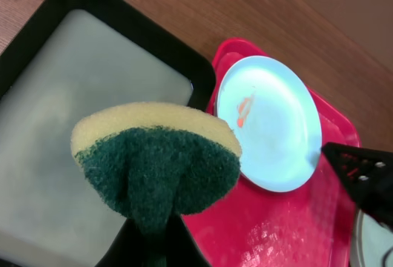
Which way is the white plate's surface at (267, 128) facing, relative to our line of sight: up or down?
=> Up.
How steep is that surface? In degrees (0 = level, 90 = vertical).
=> 2°.
